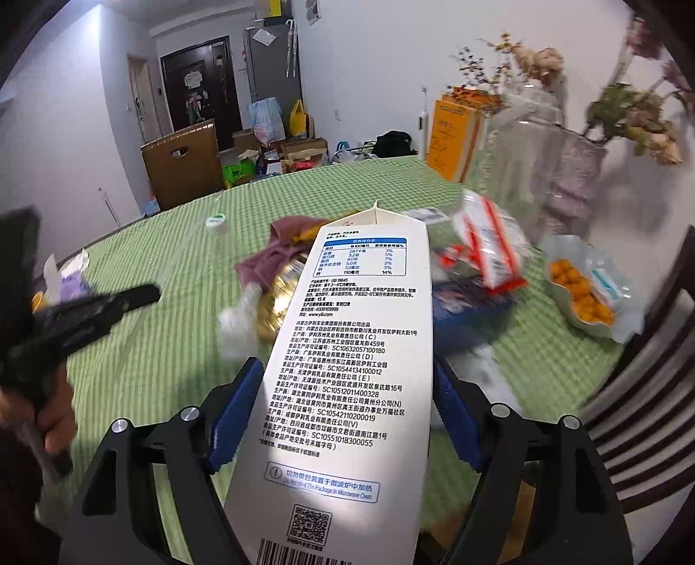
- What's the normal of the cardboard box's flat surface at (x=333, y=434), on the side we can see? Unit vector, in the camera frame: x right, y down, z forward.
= [-0.13, -0.71, -0.69]
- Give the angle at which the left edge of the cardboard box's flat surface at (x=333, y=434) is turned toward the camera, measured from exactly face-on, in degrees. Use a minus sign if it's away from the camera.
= -10
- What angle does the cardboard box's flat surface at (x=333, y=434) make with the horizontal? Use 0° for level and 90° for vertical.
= 5°
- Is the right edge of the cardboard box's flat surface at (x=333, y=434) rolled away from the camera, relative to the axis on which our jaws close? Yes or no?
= no
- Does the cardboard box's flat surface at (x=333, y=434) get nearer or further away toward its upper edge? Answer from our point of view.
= further away
